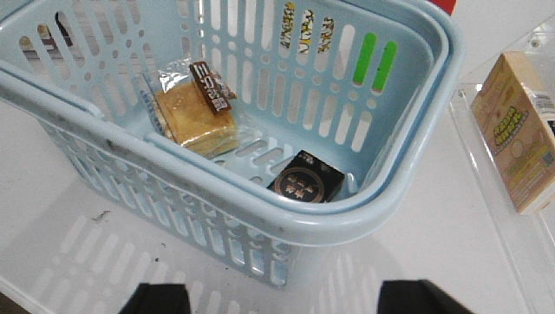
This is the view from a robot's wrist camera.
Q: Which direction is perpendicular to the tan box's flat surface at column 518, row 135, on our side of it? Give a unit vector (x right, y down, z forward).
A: [-0.99, 0.01, -0.12]
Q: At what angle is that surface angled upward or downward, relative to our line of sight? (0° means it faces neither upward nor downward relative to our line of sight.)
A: 3 degrees upward
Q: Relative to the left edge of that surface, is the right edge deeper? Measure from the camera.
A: no
